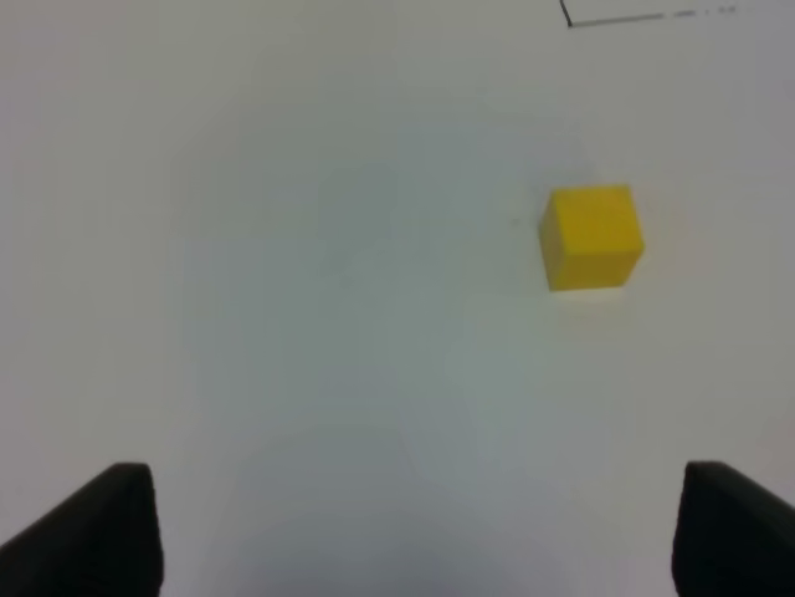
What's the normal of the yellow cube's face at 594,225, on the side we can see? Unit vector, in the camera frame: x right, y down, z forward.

x=0.00, y=-0.48, z=-0.88

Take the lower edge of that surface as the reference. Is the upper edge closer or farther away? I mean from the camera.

farther away

